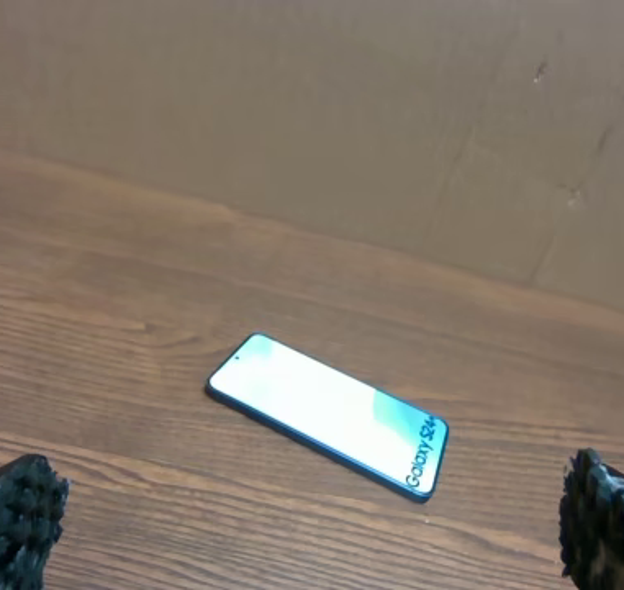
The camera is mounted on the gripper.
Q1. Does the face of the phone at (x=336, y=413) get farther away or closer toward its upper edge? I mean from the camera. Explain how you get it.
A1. Normal (right, down, forward): (0.23, -0.82, -0.52)
Result: farther away

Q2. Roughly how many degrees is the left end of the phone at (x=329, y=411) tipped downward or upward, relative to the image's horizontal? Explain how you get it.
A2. Ends: left (x=221, y=354); right (x=442, y=469)
Result: 28° upward

